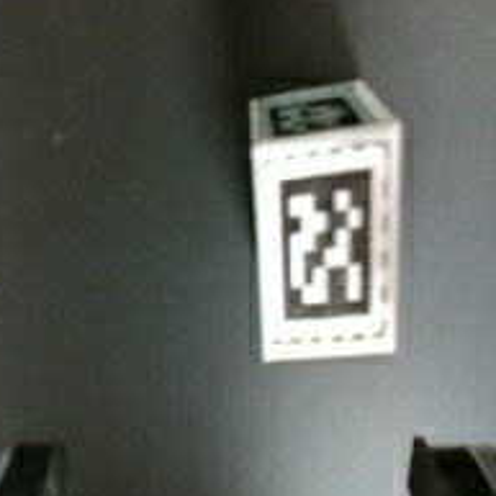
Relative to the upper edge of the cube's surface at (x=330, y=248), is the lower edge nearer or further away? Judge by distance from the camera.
Further away.

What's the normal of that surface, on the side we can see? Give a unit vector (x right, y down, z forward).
x=0.01, y=0.34, z=-0.94

